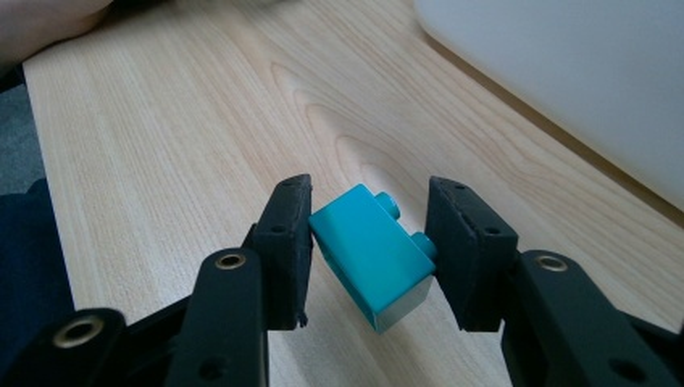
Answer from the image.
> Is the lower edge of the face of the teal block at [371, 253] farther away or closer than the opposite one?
closer
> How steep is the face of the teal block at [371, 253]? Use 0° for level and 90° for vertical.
1°
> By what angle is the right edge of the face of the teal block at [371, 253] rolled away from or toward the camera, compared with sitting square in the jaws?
toward by 6°
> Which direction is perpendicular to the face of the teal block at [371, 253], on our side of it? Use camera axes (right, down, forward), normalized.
[-0.10, -0.52, -0.85]
